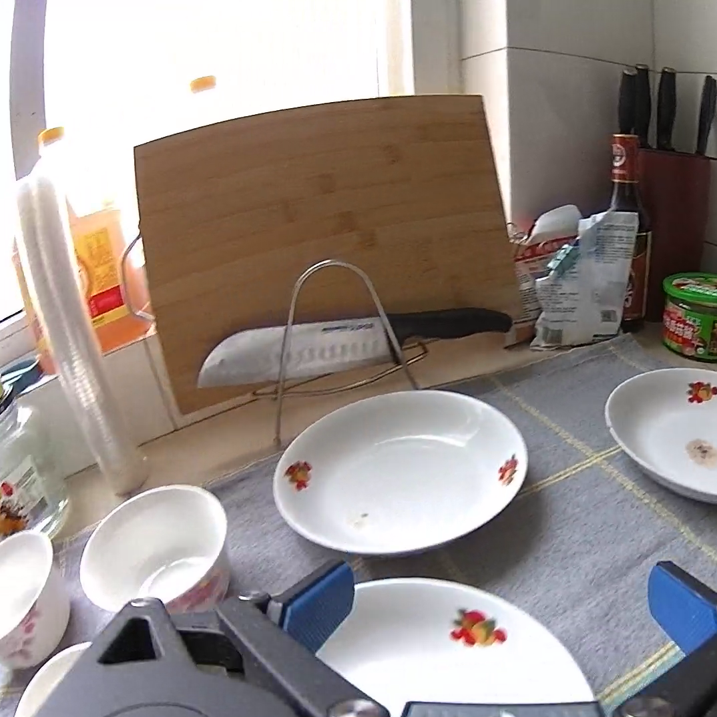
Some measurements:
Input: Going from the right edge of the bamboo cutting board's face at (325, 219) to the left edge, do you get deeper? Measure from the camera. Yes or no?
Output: No.
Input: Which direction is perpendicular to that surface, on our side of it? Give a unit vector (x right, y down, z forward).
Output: (0.24, 0.04, -0.97)
